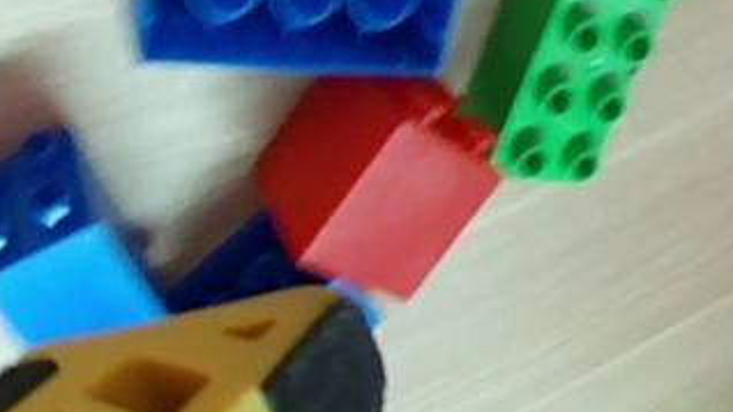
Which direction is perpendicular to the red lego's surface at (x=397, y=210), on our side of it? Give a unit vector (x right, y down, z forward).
x=0.36, y=0.57, z=-0.74
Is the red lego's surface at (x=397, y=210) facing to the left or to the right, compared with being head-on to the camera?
To the right
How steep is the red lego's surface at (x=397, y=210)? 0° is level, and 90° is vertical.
2 deg
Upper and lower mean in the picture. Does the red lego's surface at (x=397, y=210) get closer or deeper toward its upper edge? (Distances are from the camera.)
Closer
